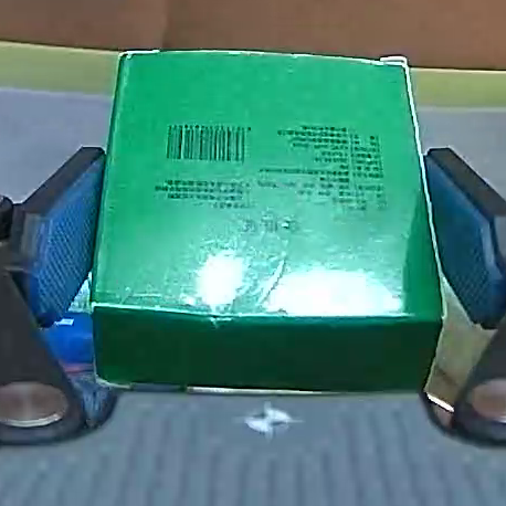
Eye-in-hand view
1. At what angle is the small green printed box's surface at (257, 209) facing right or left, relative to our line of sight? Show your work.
Normal (right, down, forward): (0.05, -0.56, -0.83)
Result: right by 4°
